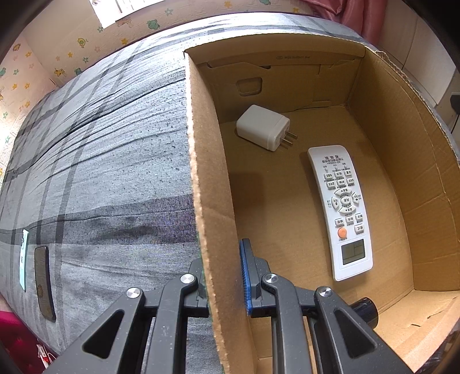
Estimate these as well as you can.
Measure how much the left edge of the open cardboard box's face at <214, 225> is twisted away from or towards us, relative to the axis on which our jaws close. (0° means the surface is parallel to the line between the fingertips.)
Towards by 65°.

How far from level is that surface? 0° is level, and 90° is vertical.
76°.

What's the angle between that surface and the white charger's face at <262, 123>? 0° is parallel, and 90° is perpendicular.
77°.

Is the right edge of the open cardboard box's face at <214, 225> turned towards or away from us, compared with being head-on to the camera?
Away.

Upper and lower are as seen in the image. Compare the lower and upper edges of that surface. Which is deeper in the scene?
Upper.

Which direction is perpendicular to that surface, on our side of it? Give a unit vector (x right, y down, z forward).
x=0.92, y=-0.29, z=-0.28

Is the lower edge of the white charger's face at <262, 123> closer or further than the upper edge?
Closer.

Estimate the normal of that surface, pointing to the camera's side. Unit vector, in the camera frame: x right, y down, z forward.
x=-0.15, y=-0.35, z=-0.92

